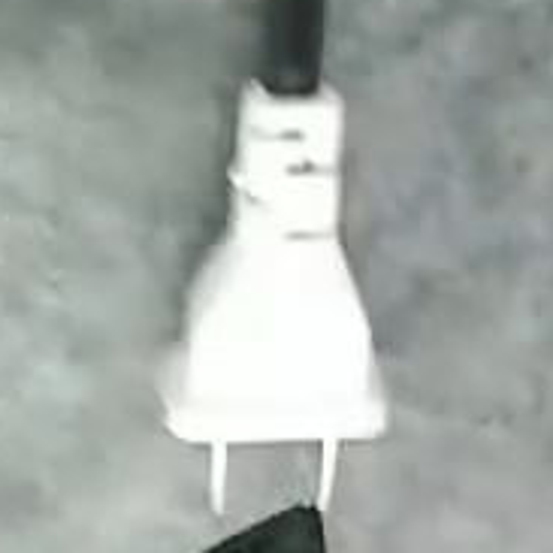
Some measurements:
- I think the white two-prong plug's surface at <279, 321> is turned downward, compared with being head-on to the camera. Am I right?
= Yes
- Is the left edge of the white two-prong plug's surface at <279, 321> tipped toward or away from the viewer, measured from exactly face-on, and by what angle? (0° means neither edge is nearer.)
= 5 deg toward
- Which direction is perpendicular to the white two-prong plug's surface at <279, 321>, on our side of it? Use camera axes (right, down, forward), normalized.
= (0.07, 0.43, -0.90)
